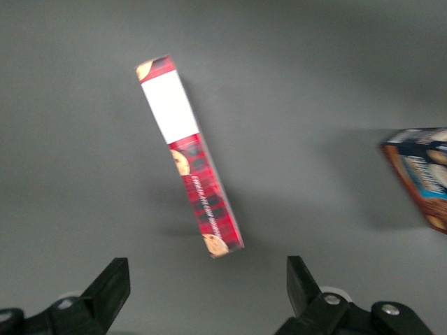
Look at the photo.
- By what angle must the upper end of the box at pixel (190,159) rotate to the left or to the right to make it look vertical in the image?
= Turn it right by 22 deg
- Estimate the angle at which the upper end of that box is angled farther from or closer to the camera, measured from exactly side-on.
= Closer by 1 deg
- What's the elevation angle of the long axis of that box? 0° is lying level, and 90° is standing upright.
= 0 deg
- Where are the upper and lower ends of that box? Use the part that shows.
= (151,60) and (228,253)
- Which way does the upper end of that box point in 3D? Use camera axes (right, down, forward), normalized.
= x=-0.36, y=-0.93, z=-0.08
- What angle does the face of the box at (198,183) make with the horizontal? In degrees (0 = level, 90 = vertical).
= 2 deg
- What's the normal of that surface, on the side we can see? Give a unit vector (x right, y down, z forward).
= x=0.04, y=0.07, z=-1.00
